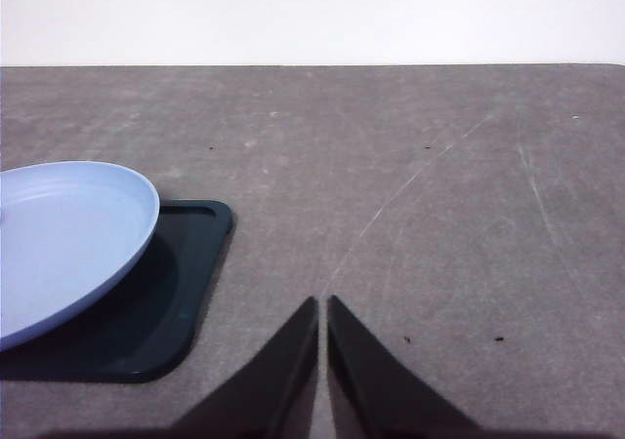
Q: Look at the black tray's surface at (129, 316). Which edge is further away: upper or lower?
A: upper
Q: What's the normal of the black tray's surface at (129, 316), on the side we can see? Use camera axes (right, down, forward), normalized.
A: x=-0.04, y=-0.81, z=-0.58
